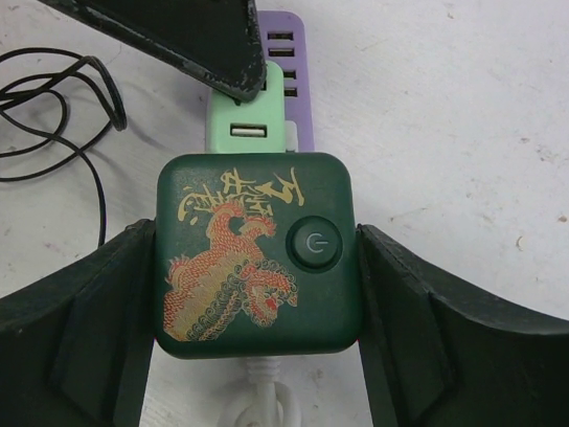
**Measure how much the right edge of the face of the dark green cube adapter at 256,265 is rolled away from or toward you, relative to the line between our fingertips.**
away by 1 degree

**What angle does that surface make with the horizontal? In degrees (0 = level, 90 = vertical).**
3 degrees

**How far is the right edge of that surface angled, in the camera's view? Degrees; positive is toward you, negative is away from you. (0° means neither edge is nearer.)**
-1

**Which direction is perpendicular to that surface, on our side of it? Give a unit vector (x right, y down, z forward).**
(0.07, -0.24, -0.97)

